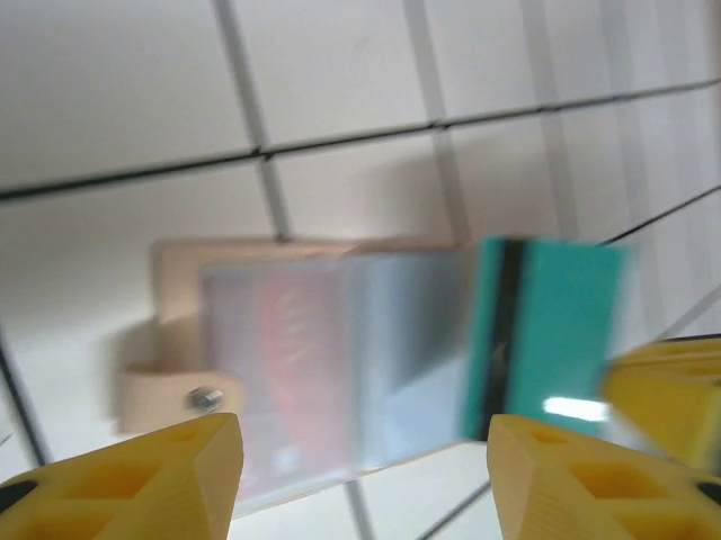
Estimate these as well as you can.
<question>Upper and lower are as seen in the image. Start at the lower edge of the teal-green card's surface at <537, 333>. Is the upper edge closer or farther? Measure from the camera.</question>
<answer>closer</answer>
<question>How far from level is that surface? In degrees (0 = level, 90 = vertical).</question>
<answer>45°</answer>
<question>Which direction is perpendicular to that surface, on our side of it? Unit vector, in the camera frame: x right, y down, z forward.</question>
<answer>[-0.17, 0.15, -0.97]</answer>
